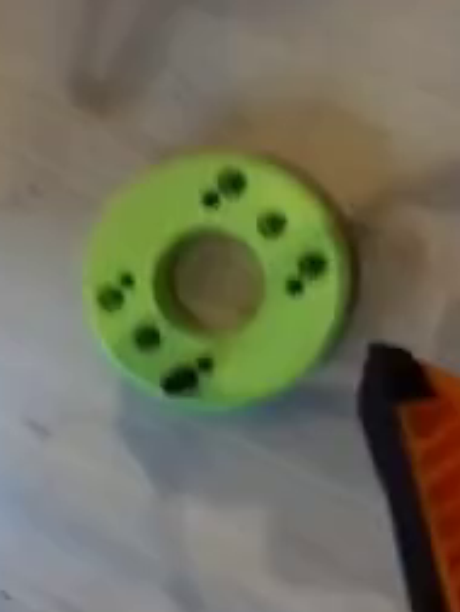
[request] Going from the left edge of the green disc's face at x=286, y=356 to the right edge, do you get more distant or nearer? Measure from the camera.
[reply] nearer
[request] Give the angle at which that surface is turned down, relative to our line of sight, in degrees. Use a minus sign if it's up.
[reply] 4
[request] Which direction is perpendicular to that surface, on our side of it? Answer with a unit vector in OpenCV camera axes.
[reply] [-0.21, 0.02, -0.98]
